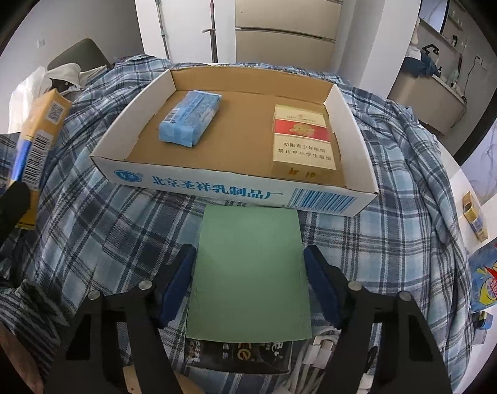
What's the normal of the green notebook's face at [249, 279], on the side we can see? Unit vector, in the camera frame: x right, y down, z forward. (0.08, -0.70, -0.71)
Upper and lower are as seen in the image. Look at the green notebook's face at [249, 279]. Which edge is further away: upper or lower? The upper edge.
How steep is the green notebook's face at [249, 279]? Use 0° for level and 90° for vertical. 15°.
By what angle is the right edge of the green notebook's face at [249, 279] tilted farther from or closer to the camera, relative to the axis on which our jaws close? Farther from the camera by 4°.
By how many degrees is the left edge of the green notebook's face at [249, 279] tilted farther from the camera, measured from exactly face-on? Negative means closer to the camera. -5
